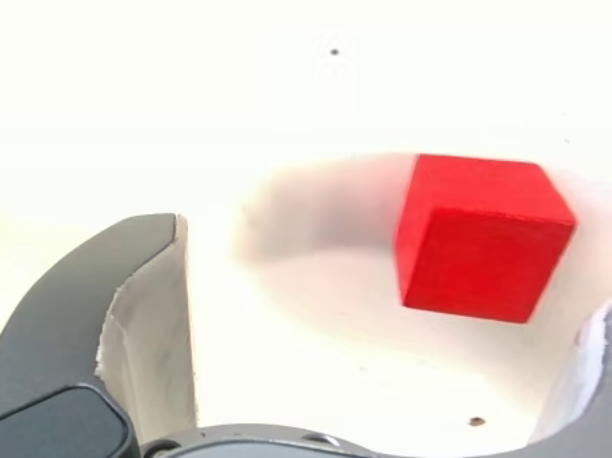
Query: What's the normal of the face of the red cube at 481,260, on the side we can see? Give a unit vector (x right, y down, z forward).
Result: [-0.08, 0.50, -0.86]
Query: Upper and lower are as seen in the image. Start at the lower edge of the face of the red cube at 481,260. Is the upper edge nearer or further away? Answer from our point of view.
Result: nearer
